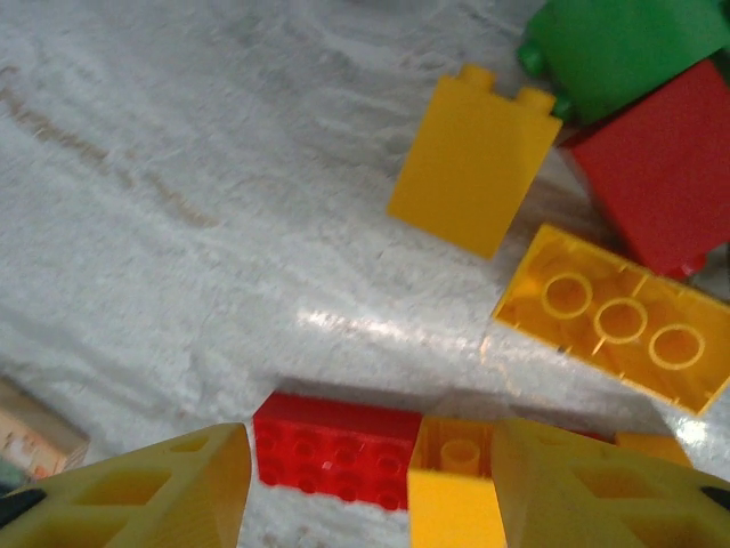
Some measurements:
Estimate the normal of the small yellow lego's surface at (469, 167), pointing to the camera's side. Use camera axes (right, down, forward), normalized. x=-0.28, y=0.26, z=-0.92
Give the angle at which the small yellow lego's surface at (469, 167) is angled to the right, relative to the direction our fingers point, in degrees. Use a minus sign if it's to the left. -16
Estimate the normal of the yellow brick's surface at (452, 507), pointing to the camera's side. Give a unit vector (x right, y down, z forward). x=-0.26, y=0.28, z=-0.92
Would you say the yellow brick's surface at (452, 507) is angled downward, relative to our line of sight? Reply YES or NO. YES
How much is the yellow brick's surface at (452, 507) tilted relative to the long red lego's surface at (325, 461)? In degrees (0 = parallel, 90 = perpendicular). 2°
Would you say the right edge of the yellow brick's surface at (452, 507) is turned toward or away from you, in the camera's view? Toward me
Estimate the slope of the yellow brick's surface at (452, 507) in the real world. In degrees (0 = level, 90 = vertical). 0°
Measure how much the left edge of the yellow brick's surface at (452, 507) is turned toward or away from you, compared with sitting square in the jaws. Away from me by 15°
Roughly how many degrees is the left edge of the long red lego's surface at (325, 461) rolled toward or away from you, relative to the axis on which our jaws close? Away from me by 15°
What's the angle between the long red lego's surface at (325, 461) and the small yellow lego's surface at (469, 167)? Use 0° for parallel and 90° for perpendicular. 2°
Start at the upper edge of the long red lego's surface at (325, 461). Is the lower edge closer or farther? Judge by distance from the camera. Farther
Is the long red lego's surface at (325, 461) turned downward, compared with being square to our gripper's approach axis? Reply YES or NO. NO
